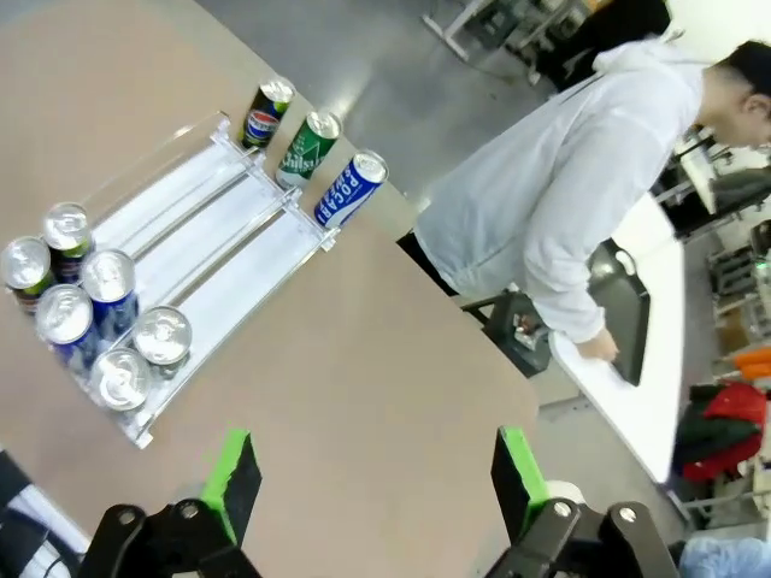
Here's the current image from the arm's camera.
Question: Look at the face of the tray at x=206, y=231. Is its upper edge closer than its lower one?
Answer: No.

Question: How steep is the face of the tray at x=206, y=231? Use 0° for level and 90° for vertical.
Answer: 1°.

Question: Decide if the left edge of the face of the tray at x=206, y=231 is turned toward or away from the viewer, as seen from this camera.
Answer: Toward.

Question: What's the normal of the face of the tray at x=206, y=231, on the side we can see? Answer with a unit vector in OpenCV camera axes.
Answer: x=0.49, y=-0.37, z=-0.79

